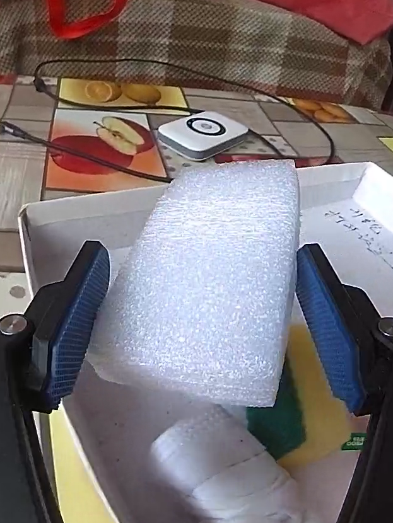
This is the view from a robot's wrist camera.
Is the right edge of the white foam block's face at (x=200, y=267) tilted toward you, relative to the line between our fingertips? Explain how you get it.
Normal (right, down, forward): (-0.19, -0.65, -0.74)
Line between the fingertips: (1.00, 0.00, 0.01)
Result: yes
